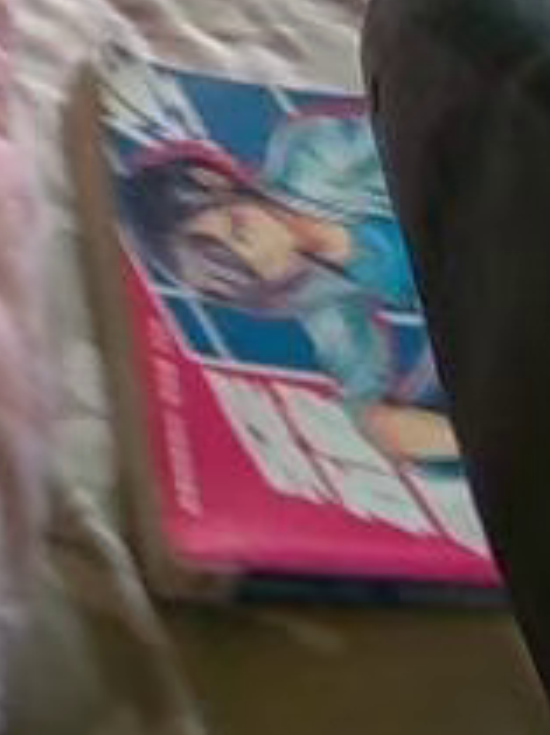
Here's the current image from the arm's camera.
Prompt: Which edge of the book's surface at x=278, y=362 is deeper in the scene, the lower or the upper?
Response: the upper edge

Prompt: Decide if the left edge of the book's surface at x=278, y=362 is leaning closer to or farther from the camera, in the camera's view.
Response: closer to the camera

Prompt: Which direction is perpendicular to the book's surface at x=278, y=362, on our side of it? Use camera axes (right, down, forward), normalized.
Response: x=0.47, y=-0.48, z=-0.74

